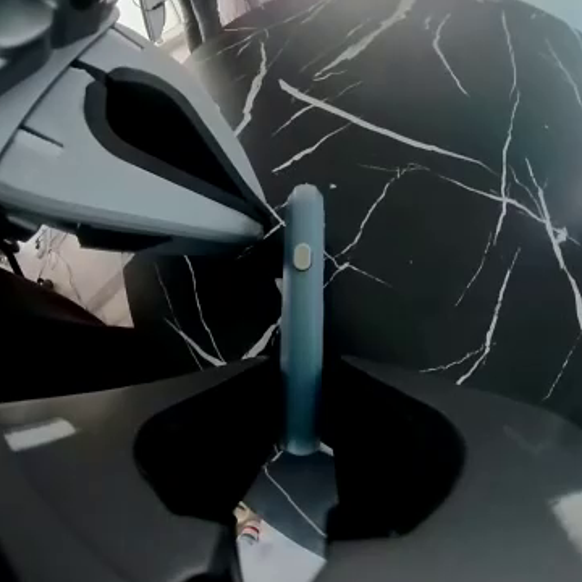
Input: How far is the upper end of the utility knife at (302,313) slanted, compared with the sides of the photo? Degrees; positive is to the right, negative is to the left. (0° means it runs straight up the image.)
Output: 1
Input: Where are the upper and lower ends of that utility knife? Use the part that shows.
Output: (305,184) and (300,455)
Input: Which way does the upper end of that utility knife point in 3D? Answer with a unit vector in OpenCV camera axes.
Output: x=0.03, y=-1.00, z=0.05
